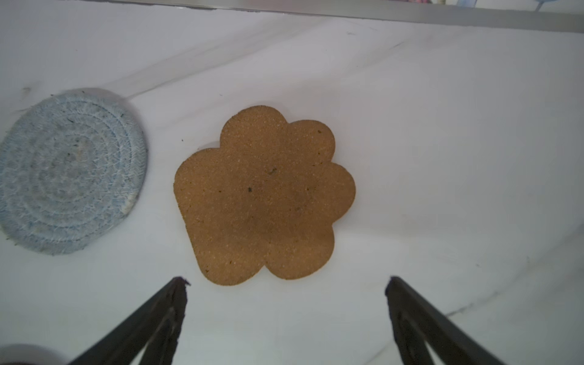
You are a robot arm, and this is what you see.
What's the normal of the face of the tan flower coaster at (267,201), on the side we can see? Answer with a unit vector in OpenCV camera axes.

[0.05, -0.09, -0.99]

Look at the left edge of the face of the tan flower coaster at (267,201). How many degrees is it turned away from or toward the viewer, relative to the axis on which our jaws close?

toward by 1 degree

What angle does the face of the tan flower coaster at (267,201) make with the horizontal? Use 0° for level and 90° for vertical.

1 degree

